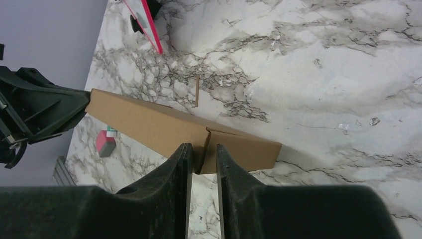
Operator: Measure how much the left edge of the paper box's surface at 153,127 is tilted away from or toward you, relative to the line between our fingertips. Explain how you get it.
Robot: Normal (right, down, forward): x=-0.60, y=-0.15, z=-0.79
Line between the fingertips: x=1.00, y=-0.01, z=-0.01
Result: 36° away
